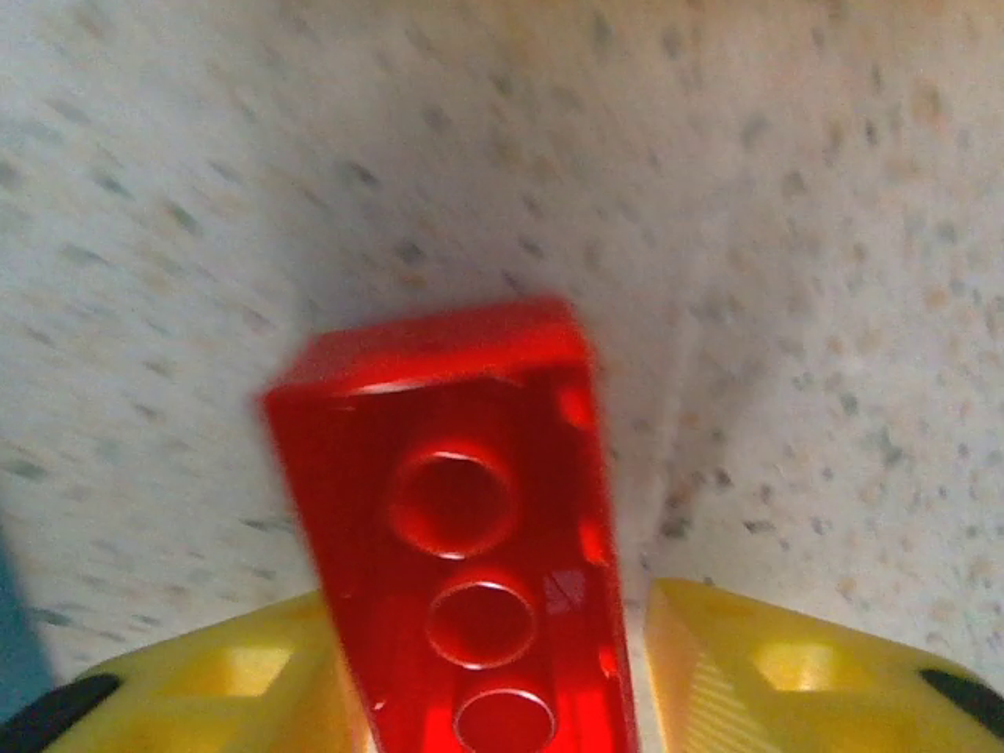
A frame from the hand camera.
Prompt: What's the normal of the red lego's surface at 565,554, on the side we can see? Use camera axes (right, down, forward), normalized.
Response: (0.03, 0.33, -0.94)

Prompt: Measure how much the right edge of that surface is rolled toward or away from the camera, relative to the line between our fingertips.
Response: 2 degrees away from the camera

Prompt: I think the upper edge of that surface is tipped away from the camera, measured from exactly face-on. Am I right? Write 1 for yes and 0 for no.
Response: 0

